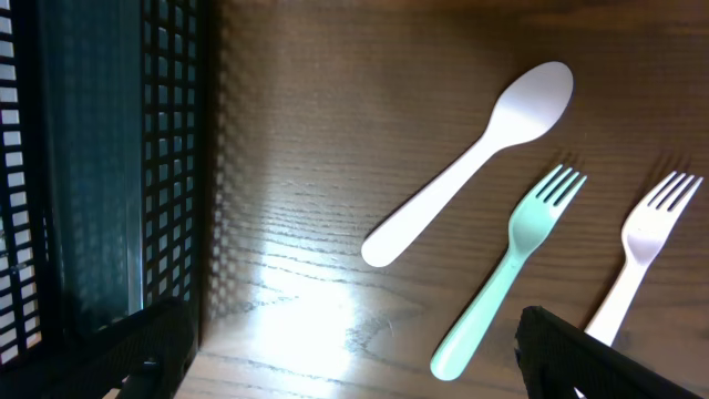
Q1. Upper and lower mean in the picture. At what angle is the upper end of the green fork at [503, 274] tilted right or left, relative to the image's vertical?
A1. 31° right

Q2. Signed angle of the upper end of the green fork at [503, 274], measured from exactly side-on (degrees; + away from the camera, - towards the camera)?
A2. -16

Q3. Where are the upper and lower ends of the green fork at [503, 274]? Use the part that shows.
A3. [566, 166] and [440, 380]

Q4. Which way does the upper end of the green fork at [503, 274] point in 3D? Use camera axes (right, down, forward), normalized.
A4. [0.39, -0.89, -0.26]

